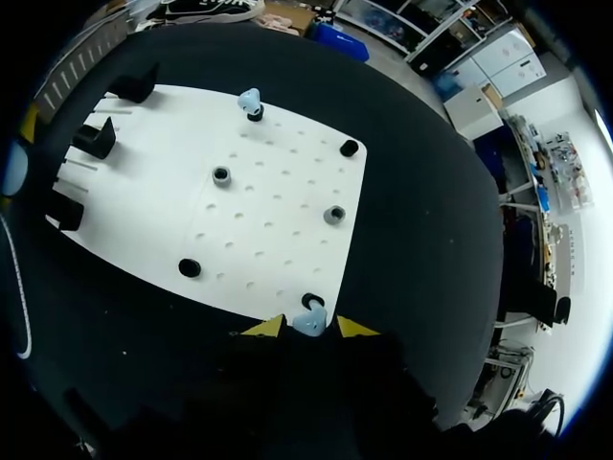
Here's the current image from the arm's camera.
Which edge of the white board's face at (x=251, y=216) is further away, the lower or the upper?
the upper edge
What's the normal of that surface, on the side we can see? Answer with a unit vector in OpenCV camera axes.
[0.29, -0.16, -0.94]
